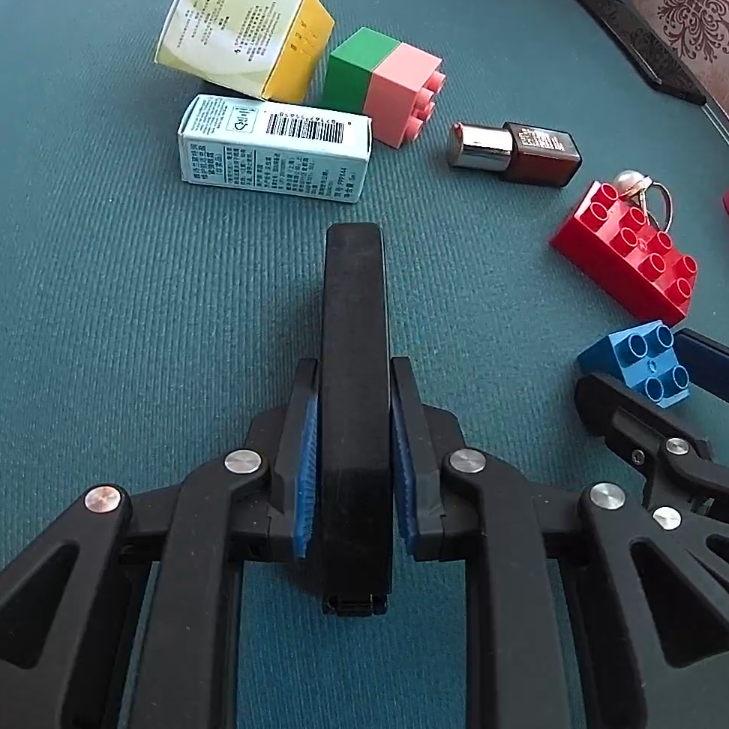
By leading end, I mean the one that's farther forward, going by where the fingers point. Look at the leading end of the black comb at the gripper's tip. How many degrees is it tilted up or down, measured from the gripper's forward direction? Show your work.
Ends: upper (358, 223); lower (353, 616)
Axis, lower to upper (right, down, forward): [0.01, -0.98, 0.18]
Fingers: [-0.04, -0.48, 0.88]
Result: 51° up
